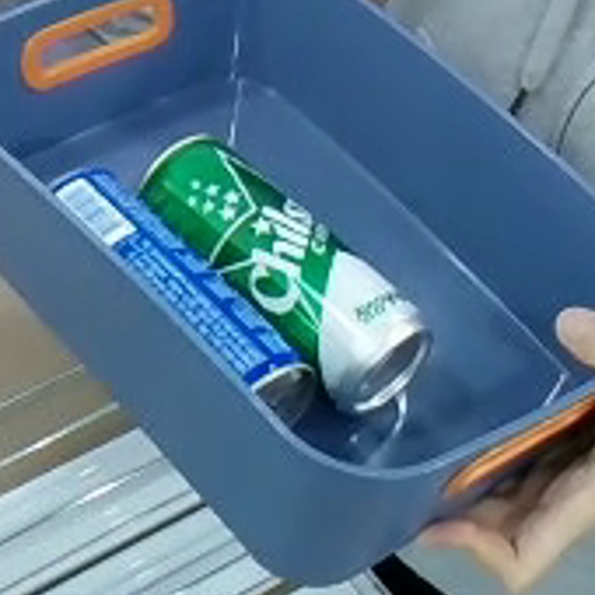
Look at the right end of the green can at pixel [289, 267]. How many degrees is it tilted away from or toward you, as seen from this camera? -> toward me by 23 degrees
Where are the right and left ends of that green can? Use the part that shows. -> [410, 385] and [165, 152]
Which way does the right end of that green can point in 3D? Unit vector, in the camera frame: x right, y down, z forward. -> [0.66, 0.66, -0.36]
